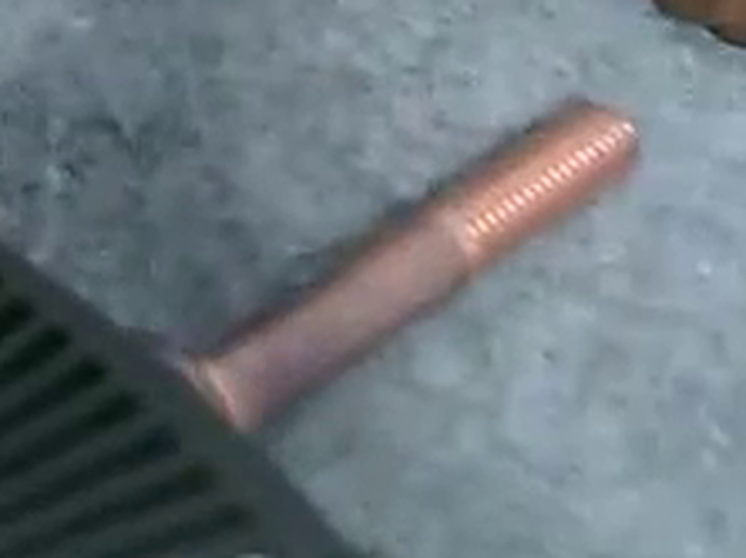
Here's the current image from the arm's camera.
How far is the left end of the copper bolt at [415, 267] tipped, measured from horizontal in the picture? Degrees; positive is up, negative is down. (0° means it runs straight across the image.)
-36
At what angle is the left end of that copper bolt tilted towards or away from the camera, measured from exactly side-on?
32 deg towards the camera
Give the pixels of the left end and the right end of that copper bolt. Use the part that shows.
[212, 412] and [627, 116]
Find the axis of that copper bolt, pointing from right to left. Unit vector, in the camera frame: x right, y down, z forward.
x=-0.70, y=0.52, z=-0.49
